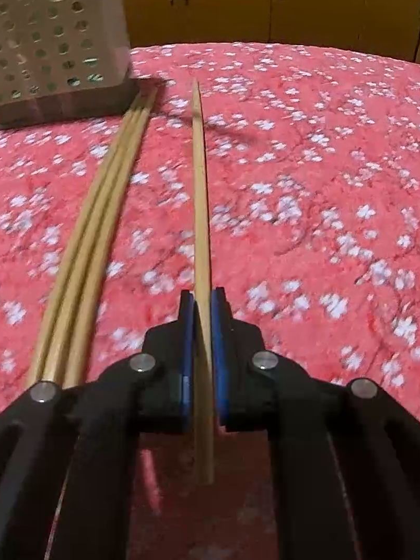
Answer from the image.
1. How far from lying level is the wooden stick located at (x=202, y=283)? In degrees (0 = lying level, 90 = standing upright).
2 degrees
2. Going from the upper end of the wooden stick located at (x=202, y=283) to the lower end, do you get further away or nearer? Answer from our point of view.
nearer
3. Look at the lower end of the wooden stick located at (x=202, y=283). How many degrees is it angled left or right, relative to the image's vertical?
1 degree right
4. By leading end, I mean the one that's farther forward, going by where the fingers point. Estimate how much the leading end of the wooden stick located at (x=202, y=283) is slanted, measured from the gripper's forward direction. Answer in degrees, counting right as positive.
-2
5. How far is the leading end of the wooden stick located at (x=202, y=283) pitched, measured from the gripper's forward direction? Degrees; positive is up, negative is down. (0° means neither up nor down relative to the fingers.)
35
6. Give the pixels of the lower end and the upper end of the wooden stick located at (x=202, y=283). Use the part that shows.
(x=207, y=484) and (x=197, y=79)
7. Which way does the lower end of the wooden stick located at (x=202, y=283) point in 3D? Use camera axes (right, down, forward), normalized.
[0.04, 0.87, -0.50]
